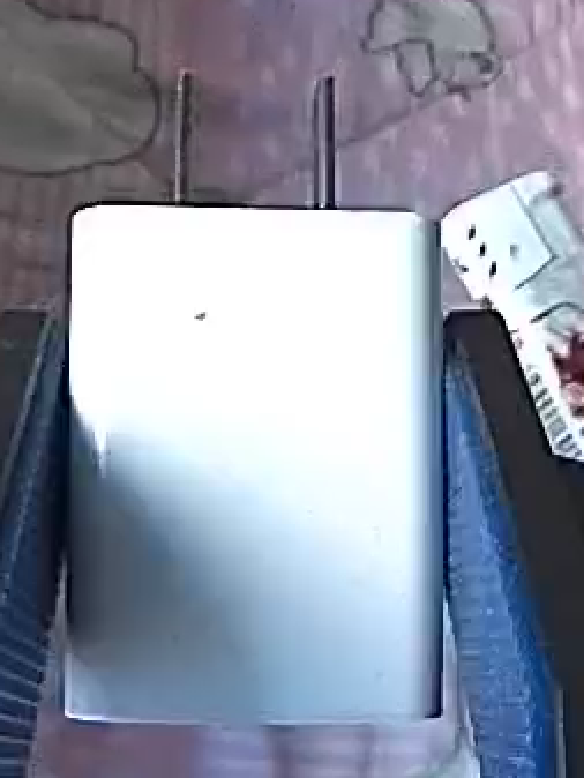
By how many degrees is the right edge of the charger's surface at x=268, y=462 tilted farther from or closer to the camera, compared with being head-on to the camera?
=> farther from the camera by 2 degrees
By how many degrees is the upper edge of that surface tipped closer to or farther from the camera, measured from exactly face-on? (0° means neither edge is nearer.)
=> 0 degrees
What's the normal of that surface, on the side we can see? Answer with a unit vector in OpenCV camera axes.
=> (0.06, -0.05, -1.00)
